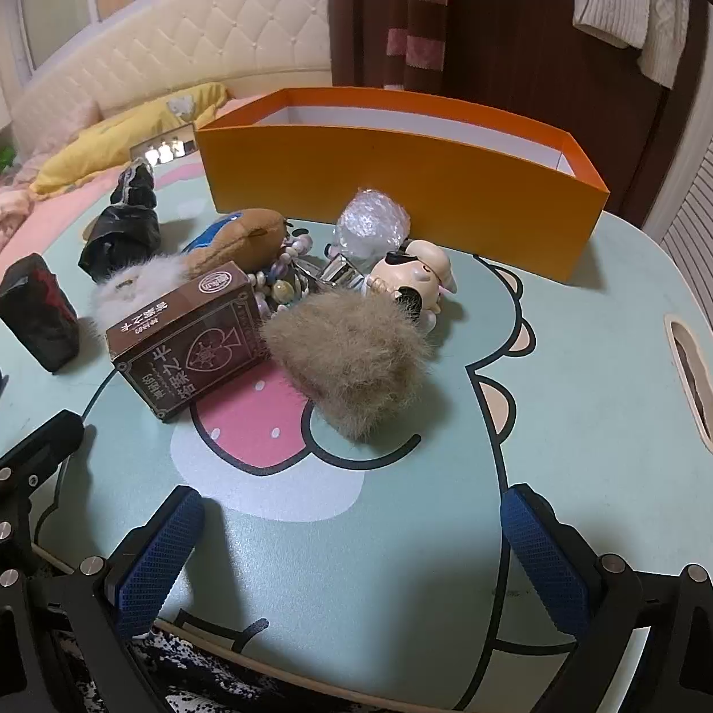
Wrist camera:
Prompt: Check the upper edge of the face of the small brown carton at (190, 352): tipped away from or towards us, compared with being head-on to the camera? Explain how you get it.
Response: Normal (right, down, forward): (0.61, 0.58, -0.54)
Result: towards us

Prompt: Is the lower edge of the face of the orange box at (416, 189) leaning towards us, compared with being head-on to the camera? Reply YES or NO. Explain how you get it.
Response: Normal (right, down, forward): (-0.31, 0.79, -0.53)
Result: NO

